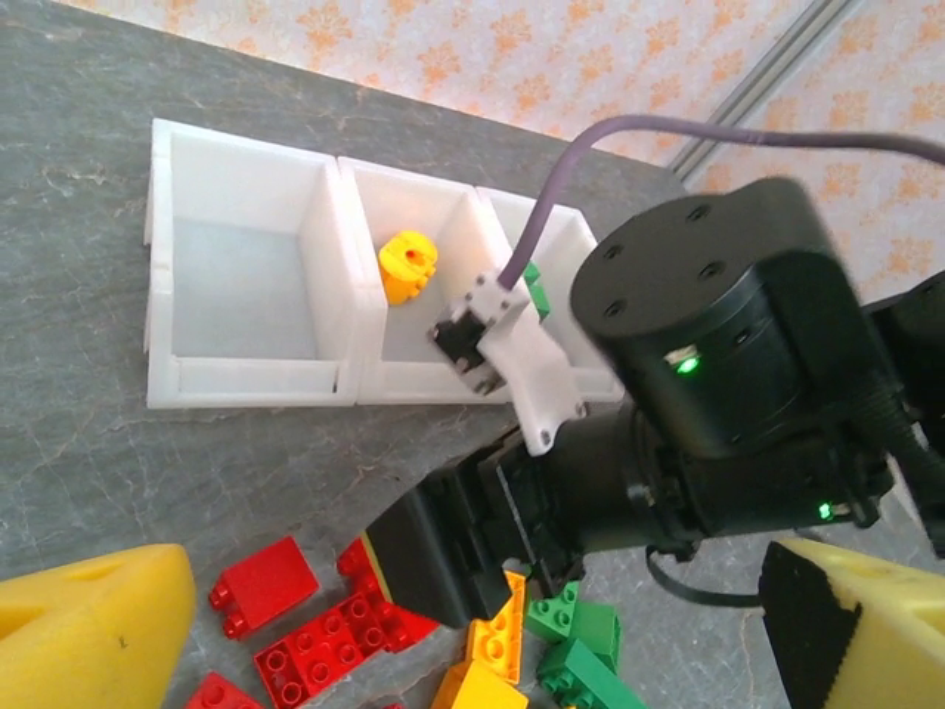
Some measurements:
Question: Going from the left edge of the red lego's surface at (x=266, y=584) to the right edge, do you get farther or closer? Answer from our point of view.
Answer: farther

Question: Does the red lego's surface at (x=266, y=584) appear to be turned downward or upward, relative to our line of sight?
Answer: up

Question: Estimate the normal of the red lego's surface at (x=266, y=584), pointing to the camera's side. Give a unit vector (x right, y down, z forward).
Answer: [0.45, -0.58, -0.68]

